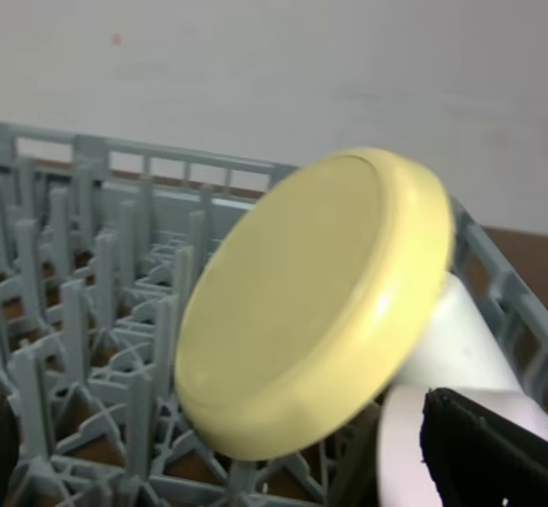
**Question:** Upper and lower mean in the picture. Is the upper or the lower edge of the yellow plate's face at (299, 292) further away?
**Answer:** upper

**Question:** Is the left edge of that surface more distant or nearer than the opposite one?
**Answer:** more distant

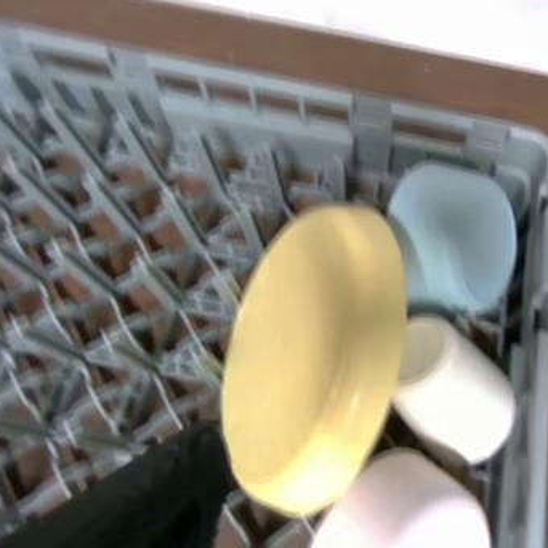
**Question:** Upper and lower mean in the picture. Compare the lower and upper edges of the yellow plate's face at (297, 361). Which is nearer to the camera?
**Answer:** lower

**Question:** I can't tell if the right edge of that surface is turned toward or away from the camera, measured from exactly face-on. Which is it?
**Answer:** toward

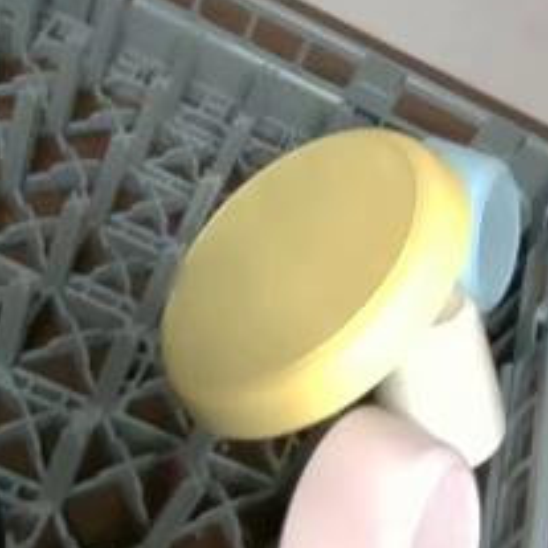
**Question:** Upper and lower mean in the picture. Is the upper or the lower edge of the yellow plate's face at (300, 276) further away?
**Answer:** upper

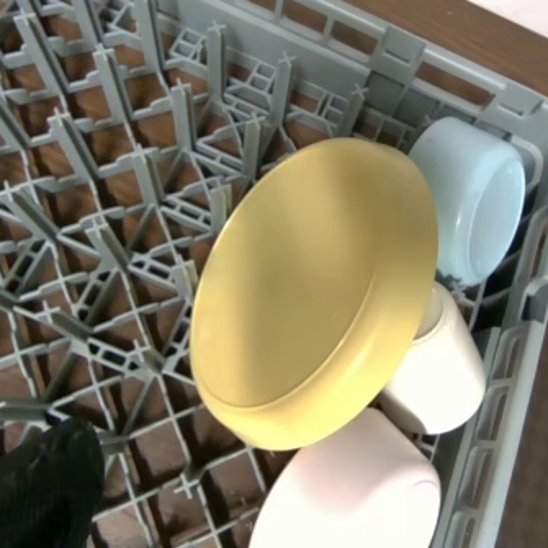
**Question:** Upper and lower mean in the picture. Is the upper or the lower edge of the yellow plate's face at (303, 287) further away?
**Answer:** upper

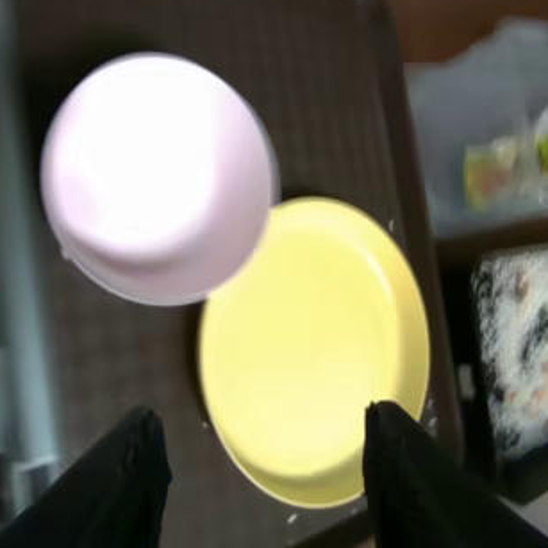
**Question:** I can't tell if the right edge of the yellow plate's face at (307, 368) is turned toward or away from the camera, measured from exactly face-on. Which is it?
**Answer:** away

